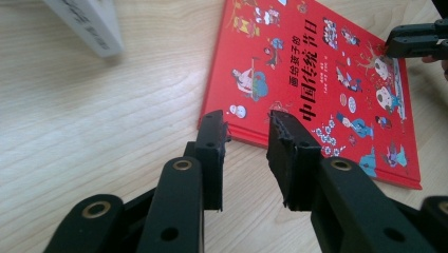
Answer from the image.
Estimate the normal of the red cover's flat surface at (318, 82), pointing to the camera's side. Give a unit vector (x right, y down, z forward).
[0.39, -0.25, -0.89]

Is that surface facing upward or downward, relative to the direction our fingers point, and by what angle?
Upward by 33 deg

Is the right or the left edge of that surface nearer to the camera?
The left edge

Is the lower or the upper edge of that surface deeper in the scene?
The upper edge

